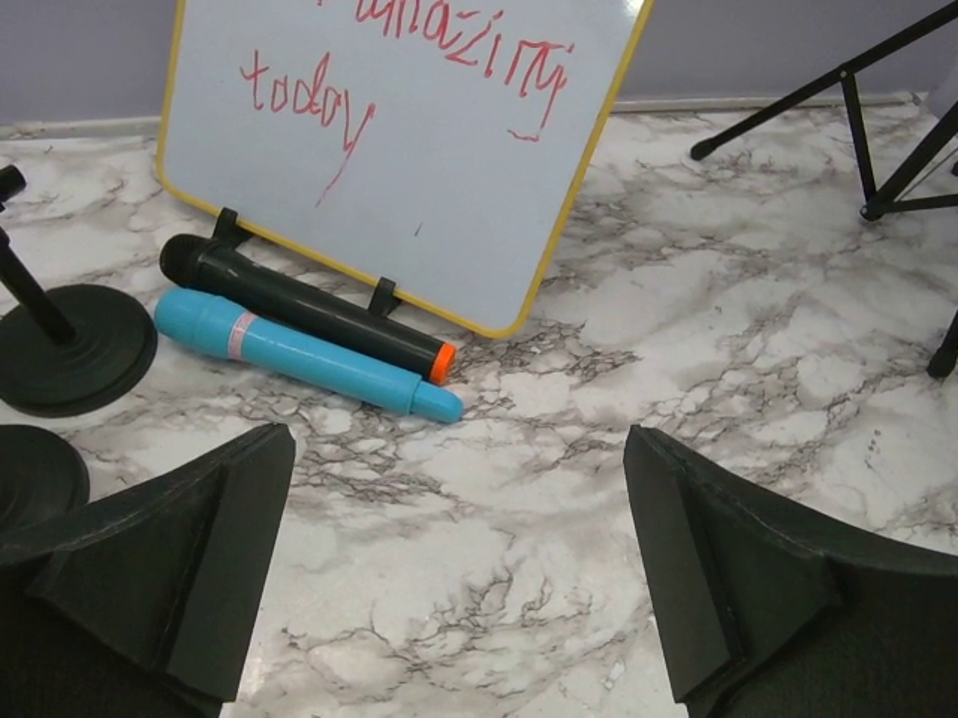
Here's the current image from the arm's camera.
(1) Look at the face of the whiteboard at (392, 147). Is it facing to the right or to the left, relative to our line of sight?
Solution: Left
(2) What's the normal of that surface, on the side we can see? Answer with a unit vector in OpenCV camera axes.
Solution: x=-0.28, y=0.26, z=-0.92
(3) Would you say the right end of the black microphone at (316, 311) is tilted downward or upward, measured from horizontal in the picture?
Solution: Down
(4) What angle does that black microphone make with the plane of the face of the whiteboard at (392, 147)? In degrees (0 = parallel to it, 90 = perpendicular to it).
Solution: 7 degrees
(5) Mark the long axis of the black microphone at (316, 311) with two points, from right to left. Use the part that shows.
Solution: (449, 368) and (164, 246)
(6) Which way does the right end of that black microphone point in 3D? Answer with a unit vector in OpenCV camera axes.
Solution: x=0.92, y=0.39, z=-0.04
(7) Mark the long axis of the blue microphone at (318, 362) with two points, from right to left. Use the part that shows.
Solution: (462, 411) and (156, 307)
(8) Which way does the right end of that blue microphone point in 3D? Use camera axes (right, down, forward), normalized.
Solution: x=0.95, y=0.32, z=0.01
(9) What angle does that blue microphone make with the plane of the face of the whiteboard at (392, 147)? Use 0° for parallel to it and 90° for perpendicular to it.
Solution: 11 degrees
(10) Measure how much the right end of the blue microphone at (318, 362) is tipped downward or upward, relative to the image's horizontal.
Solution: 19 degrees down
